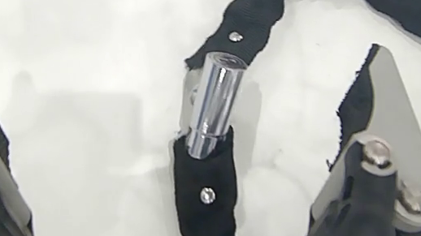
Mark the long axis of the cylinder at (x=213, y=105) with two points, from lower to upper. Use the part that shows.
(x=198, y=159) and (x=226, y=53)

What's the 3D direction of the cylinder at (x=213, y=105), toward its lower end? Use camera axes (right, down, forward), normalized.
(-0.25, 0.91, 0.33)

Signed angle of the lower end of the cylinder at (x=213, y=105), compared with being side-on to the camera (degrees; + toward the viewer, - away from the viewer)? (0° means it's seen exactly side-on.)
-18

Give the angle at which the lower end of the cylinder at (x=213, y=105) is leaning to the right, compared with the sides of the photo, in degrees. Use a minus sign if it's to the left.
-15

